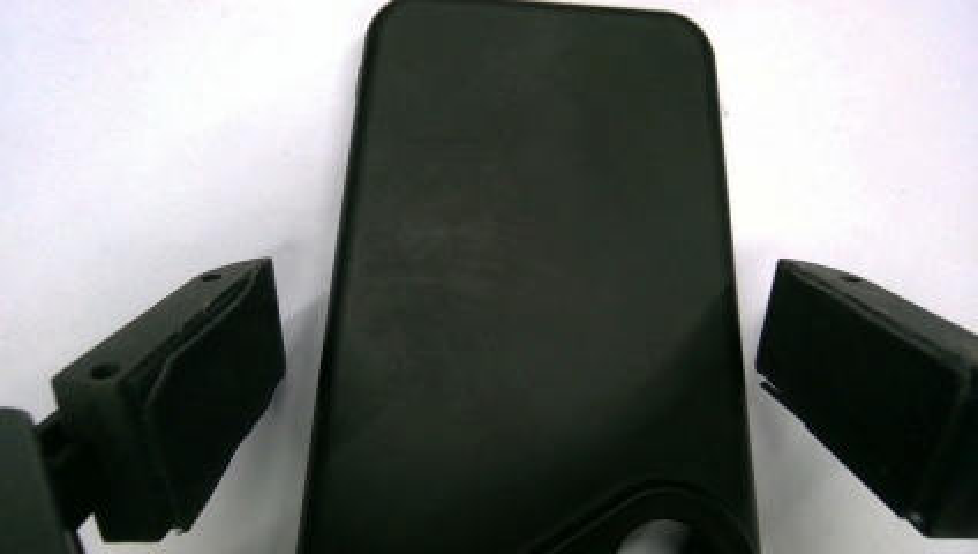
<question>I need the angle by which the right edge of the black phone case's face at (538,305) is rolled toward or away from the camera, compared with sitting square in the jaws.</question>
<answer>2 deg away</answer>
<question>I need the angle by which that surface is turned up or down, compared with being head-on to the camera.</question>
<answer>13 deg up</answer>
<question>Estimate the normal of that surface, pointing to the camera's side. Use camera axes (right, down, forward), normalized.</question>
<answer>x=0.04, y=-0.27, z=-0.96</answer>
